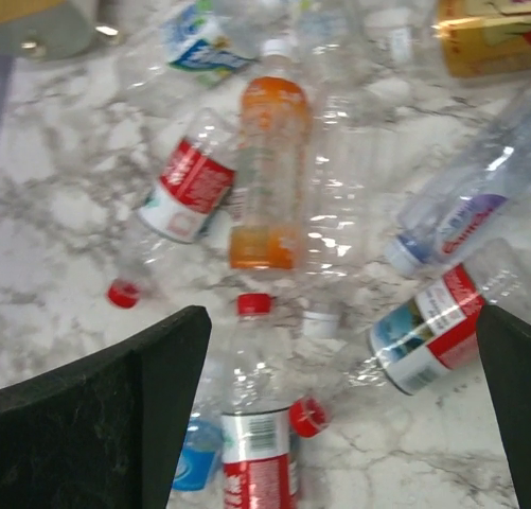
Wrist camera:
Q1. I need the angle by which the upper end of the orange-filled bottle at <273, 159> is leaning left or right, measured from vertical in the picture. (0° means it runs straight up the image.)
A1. right by 4 degrees

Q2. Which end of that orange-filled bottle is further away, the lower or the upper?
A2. upper

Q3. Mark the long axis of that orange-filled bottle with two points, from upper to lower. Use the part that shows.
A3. <282, 39> and <265, 270>

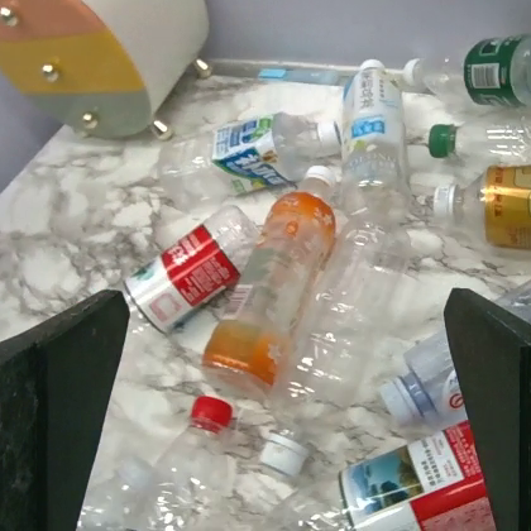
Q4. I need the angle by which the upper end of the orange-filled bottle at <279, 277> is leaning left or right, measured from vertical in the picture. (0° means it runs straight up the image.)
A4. right by 23 degrees

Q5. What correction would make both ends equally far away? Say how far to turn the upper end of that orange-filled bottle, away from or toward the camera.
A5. turn it toward the camera by 26 degrees

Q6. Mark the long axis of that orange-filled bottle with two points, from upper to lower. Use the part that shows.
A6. <325, 167> and <230, 391>

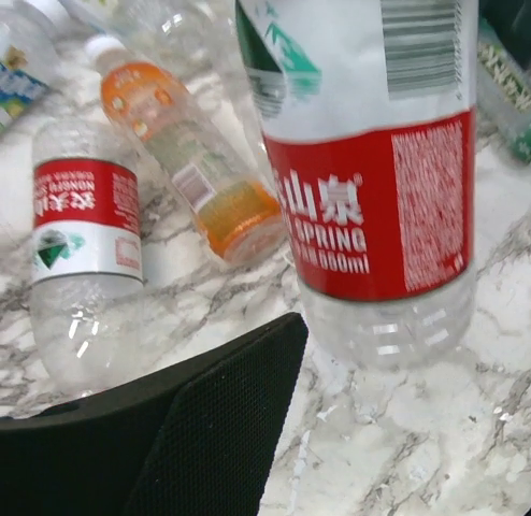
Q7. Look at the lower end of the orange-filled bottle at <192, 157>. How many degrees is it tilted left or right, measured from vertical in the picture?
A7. right by 39 degrees

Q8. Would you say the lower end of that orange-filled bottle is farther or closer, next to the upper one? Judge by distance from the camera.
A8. closer

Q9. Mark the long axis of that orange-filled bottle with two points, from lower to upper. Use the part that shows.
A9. <270, 252> and <94, 37>

